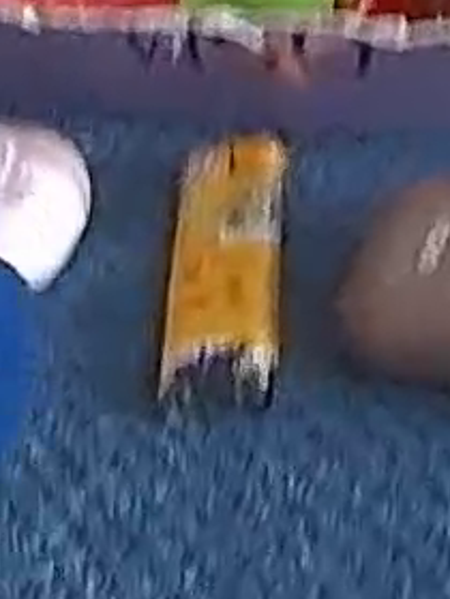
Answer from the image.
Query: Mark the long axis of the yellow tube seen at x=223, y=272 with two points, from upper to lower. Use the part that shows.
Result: x=228, y=132 and x=222, y=411
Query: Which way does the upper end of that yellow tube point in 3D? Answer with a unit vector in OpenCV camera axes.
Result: x=0.02, y=-0.68, z=0.74
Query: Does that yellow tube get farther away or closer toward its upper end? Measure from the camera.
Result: farther away
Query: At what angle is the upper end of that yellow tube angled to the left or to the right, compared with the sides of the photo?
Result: to the right by 1 degree
